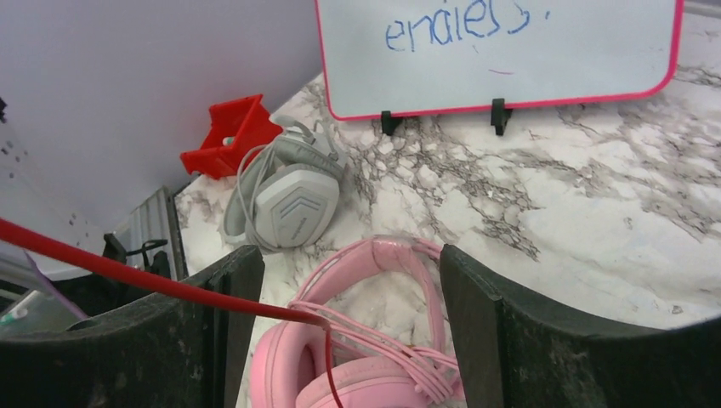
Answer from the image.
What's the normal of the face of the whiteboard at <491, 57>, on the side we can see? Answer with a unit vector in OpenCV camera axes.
[-0.59, 0.26, -0.76]

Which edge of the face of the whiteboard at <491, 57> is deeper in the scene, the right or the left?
The left edge.

